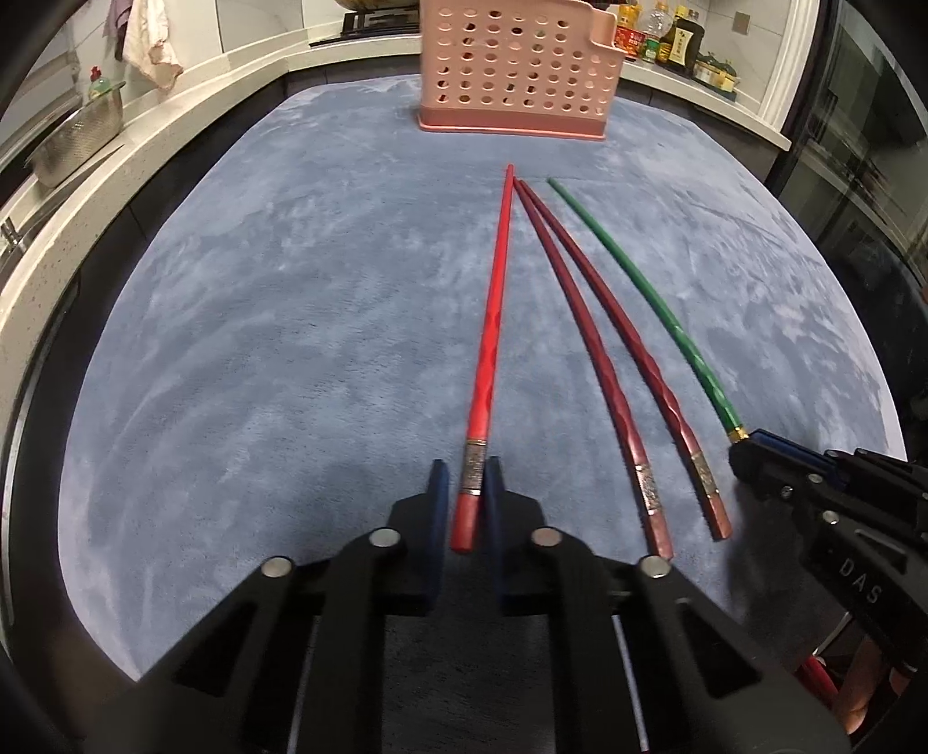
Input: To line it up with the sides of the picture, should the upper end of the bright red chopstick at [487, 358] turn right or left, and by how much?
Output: turn it left by 7°
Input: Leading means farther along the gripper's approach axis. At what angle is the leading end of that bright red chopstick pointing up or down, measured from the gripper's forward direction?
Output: up by 45°
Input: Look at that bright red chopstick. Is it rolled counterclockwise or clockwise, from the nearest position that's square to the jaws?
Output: clockwise
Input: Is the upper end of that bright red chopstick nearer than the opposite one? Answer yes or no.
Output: no
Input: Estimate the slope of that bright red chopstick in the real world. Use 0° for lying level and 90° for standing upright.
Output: 0°
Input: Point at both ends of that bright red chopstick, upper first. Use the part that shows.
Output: [510, 164] and [459, 552]
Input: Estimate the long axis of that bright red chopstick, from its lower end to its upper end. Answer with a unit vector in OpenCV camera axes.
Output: x=0.14, y=-0.86, z=0.48
